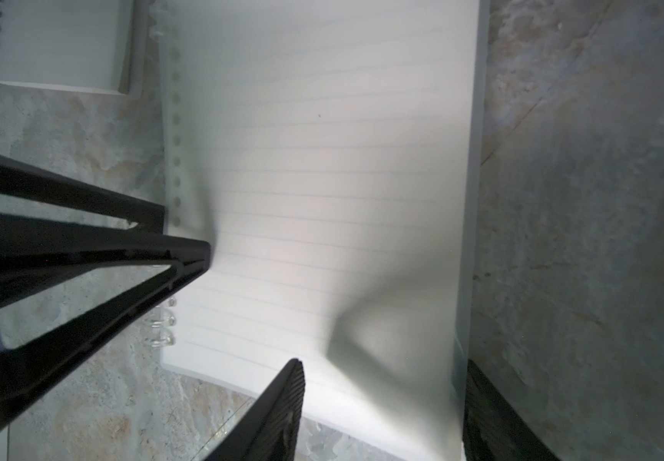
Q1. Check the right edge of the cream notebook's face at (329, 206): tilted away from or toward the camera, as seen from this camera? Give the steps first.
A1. Normal (right, down, forward): x=-0.44, y=0.09, z=-0.89
Result: toward

